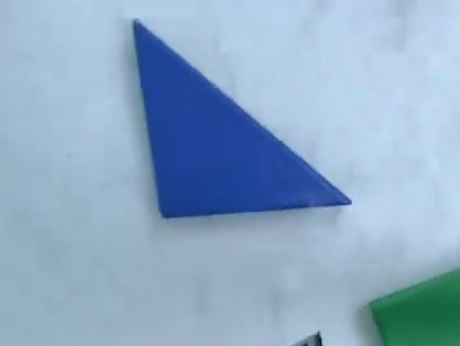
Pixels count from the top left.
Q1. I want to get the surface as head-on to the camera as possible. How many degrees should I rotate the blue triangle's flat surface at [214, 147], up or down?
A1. turn it 4 deg down

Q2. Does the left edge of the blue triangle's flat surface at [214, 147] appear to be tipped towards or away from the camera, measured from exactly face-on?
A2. away from the camera

